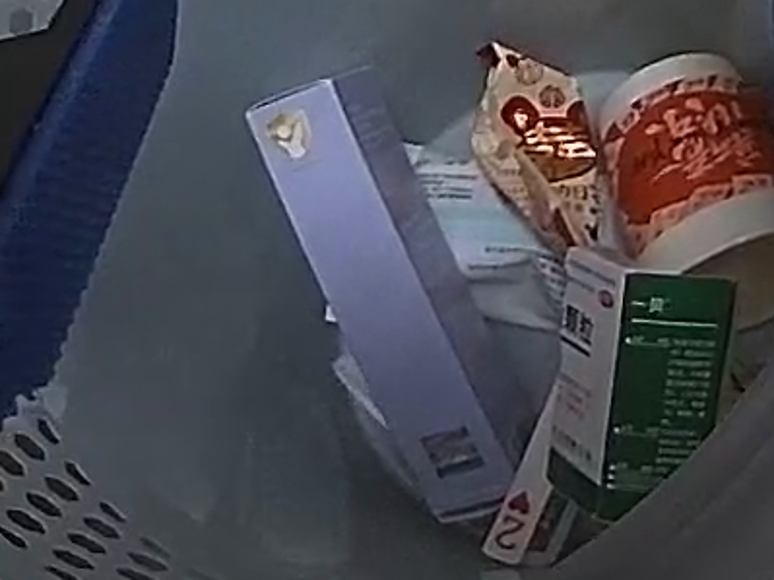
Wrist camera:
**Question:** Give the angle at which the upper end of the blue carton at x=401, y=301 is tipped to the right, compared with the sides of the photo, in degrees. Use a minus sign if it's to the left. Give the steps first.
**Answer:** Ends: upper x=317, y=82; lower x=493, y=514
Result: -22

